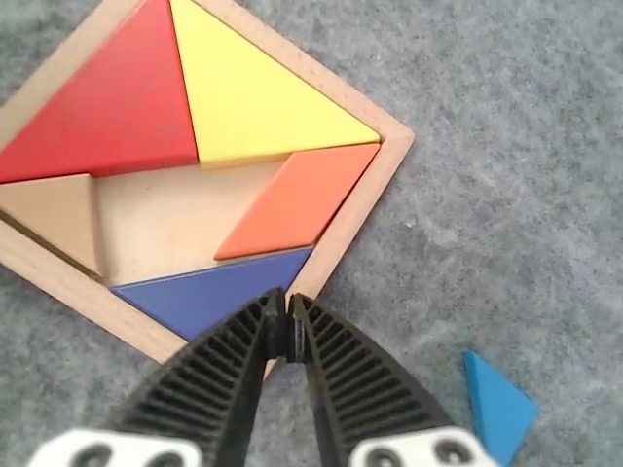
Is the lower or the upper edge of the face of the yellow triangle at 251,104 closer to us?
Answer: the lower edge
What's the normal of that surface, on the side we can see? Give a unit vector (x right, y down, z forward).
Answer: [0.20, -0.17, -0.96]
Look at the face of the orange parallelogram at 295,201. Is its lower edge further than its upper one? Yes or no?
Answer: no
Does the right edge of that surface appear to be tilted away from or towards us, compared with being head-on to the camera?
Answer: away from us
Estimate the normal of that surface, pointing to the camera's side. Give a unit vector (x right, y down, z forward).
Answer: [0.18, -0.17, -0.97]
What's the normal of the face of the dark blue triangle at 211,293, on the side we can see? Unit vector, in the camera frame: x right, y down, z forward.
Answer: [0.17, -0.20, -0.96]
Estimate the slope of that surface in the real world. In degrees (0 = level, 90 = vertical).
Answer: 3°
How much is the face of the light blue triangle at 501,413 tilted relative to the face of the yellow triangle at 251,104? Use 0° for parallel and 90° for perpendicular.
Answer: 3°
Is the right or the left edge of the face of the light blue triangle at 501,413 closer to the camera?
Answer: the left edge
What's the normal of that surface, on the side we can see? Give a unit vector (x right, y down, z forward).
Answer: [0.16, -0.18, -0.97]
